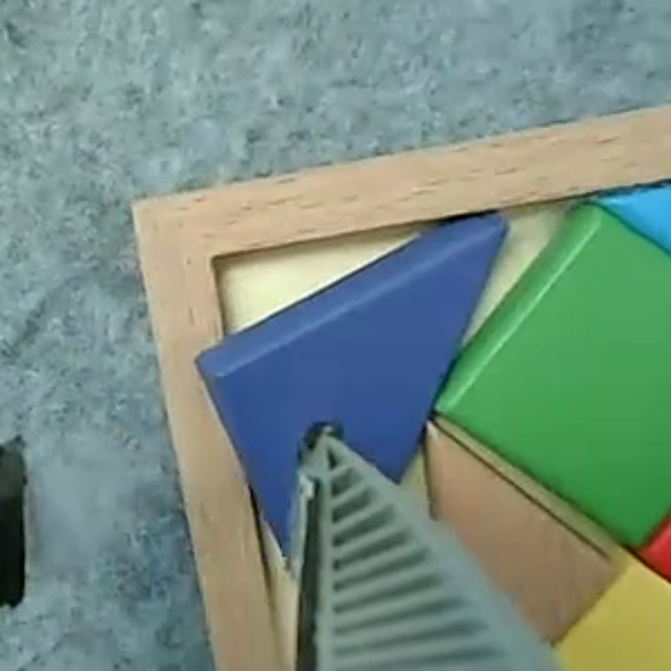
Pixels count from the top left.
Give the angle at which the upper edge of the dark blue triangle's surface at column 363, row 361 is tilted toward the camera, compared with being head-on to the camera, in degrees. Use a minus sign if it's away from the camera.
14
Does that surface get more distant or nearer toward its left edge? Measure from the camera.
nearer
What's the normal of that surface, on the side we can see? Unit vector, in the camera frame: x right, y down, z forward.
x=0.28, y=0.21, z=-0.94
